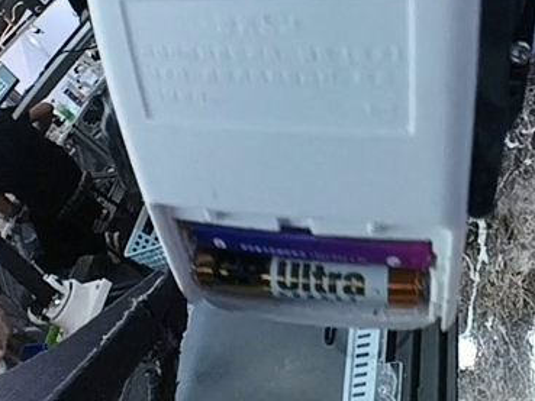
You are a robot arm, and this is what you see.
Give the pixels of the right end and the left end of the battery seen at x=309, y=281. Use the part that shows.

x=427, y=286 and x=192, y=268

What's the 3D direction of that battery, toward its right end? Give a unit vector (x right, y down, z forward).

(0.94, 0.05, -0.33)

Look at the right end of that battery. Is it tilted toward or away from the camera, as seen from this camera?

toward

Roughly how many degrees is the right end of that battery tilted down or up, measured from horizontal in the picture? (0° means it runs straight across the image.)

down by 4°

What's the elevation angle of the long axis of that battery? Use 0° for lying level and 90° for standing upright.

31°

